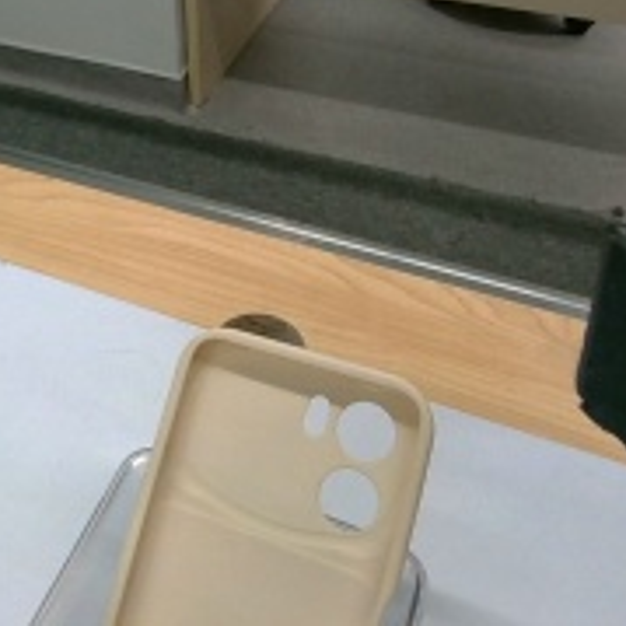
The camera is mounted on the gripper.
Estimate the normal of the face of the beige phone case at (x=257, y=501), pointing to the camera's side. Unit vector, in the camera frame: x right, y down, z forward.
(-0.05, -0.18, -0.98)
